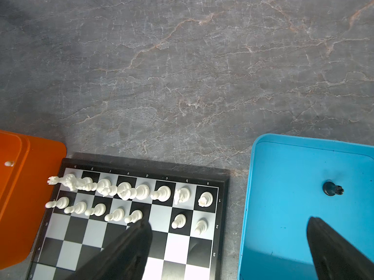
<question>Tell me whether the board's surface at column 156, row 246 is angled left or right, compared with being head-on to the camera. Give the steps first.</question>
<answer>Normal (right, down, forward): x=-0.34, y=-0.20, z=-0.92
Result: Left.</answer>
